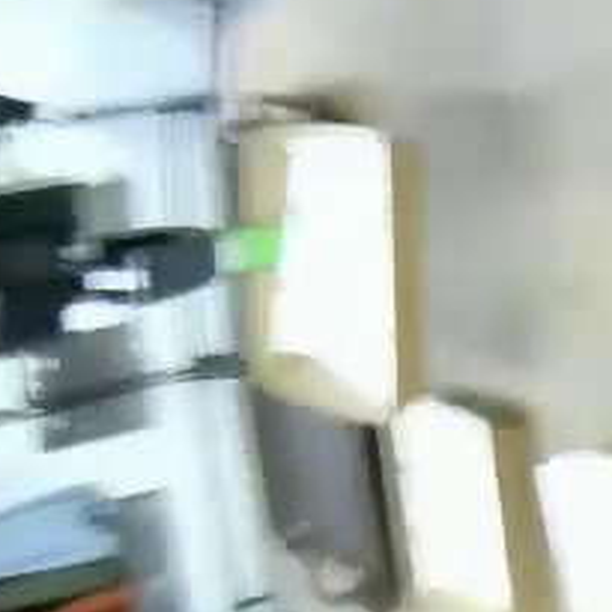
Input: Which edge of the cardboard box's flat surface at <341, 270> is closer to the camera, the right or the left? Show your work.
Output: Normal (right, down, forward): [-0.89, 0.14, -0.44]
Result: Right.
